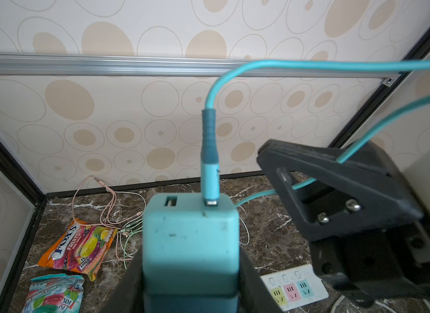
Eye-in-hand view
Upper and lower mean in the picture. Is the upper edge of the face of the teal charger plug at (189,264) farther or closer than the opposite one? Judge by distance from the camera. Closer
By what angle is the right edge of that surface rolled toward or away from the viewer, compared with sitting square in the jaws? Toward the viewer by 1°
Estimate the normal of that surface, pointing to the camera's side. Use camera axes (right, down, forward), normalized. (0.14, 0.08, -0.99)
